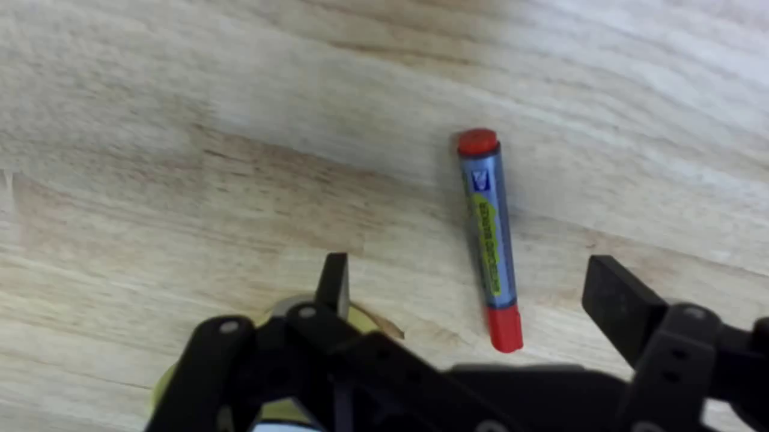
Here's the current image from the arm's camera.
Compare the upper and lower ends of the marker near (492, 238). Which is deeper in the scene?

Lower

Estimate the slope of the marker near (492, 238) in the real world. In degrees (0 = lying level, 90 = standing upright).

0°

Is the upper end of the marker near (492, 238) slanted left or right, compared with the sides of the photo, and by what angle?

8° left

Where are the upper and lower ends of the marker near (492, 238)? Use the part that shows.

(475, 128) and (508, 352)

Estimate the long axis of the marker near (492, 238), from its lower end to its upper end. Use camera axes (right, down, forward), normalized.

(-0.24, -0.85, -0.47)

